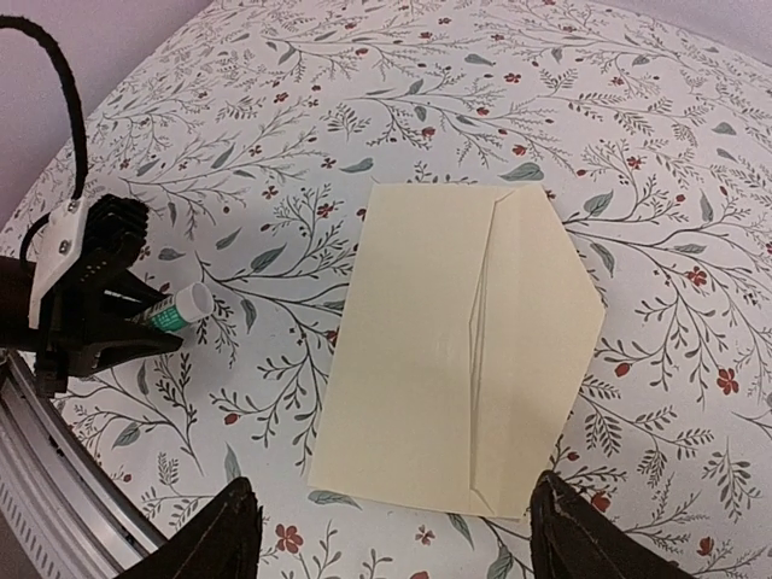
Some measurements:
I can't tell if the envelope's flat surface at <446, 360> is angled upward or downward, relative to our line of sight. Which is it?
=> Up.
